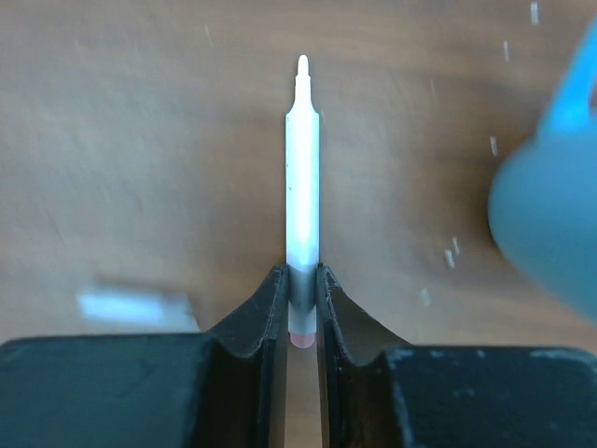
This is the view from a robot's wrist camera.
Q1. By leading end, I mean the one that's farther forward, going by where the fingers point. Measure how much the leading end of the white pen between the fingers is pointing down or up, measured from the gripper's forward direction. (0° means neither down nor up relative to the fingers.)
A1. up by 43 deg

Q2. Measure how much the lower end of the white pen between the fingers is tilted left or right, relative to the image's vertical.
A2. 0 deg

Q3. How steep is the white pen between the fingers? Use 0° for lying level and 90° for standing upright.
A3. 6 deg

